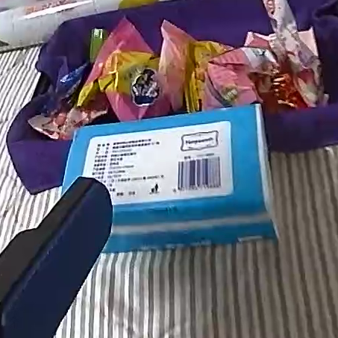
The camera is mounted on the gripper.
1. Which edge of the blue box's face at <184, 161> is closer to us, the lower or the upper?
Lower
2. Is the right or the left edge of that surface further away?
Left
